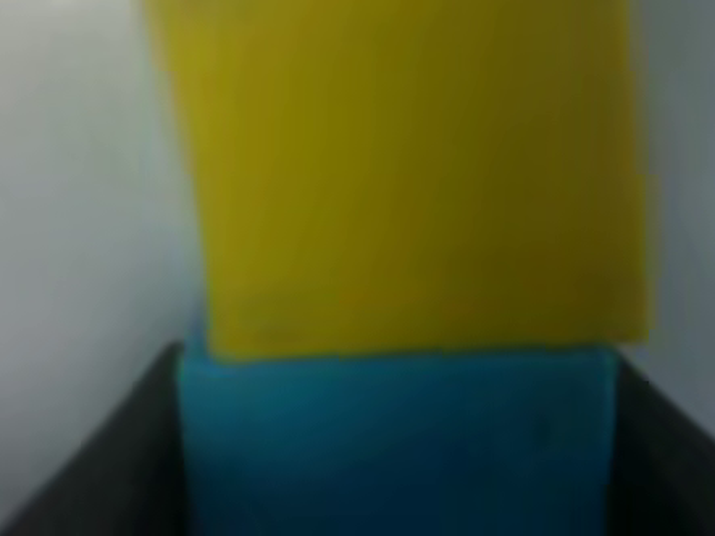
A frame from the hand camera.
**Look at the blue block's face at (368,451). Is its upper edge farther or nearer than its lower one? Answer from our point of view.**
nearer

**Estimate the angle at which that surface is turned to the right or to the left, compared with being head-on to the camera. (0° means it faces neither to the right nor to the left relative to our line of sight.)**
0°

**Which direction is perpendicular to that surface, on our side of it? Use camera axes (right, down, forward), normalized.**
x=-0.01, y=0.32, z=-0.95

